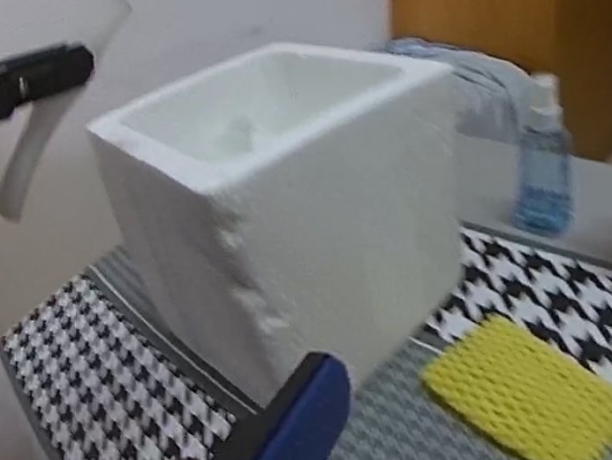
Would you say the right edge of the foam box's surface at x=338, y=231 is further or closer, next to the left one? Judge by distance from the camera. further
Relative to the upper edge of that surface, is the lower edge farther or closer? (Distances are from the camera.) farther
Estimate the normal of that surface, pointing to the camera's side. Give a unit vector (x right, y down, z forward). [0.63, 0.29, -0.72]
